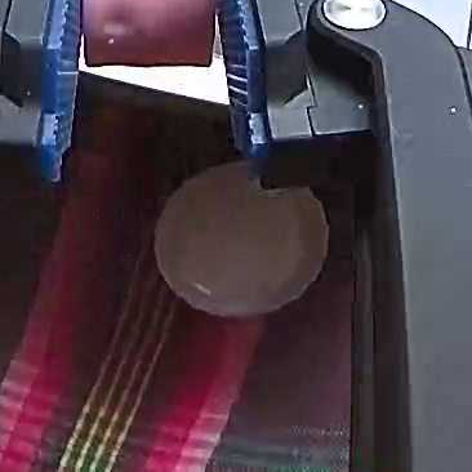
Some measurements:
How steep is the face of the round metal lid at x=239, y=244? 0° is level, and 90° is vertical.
2°
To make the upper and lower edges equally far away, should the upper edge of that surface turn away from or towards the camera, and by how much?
Turn it 5° away from the camera
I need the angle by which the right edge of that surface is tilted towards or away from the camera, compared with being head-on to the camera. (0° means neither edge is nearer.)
2° away
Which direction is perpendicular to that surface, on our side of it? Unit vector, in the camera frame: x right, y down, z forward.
[0.03, 0.07, -1.00]
